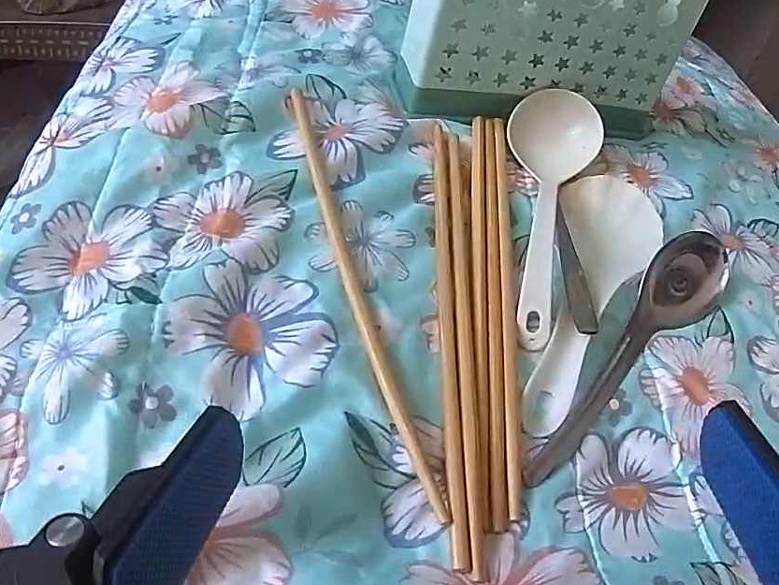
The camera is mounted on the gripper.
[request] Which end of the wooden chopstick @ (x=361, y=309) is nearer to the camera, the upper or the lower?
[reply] lower
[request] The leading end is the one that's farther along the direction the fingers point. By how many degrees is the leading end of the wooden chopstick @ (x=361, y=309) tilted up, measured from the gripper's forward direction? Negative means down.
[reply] 40
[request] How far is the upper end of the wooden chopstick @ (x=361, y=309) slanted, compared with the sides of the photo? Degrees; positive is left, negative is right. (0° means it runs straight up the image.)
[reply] 19
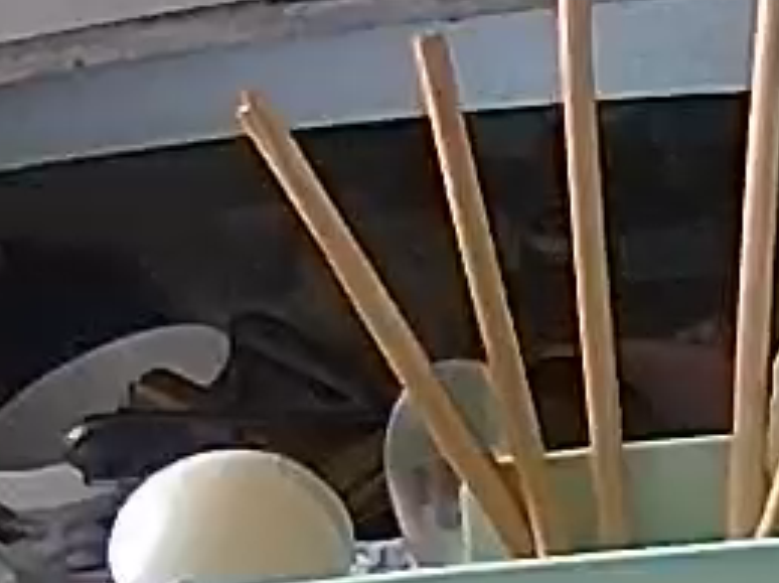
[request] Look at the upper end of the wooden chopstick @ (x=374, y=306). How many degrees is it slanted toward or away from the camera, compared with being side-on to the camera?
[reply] away by 3 degrees
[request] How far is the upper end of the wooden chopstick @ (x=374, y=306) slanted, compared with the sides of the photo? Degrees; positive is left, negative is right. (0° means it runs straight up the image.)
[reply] 31
